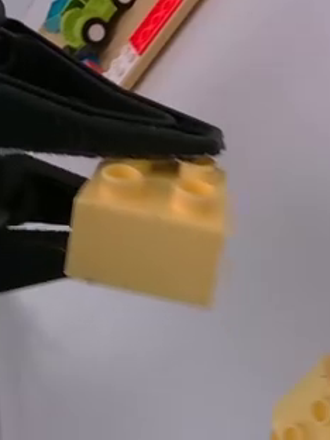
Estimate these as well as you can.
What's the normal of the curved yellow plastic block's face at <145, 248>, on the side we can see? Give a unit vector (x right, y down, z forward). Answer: [0.00, 0.39, -0.92]
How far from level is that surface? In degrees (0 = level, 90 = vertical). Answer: 62 deg
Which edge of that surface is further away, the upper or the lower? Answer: Lower
